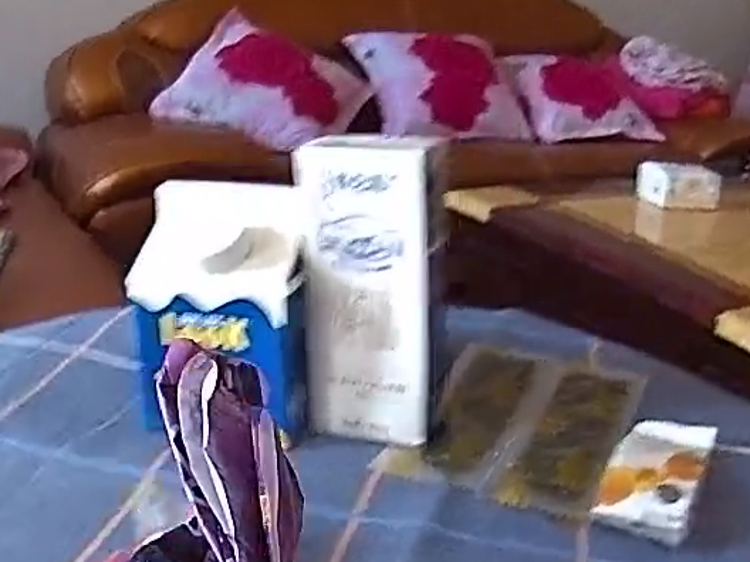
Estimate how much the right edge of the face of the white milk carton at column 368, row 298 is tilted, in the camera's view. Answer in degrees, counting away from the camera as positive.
-18
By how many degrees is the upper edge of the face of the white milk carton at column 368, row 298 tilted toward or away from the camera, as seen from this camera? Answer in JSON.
{"direction": "toward", "degrees": 18}
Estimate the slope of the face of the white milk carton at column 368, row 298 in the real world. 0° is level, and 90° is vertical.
88°
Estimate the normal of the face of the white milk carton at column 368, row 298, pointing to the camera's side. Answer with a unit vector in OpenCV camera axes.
(-0.29, 0.28, -0.91)
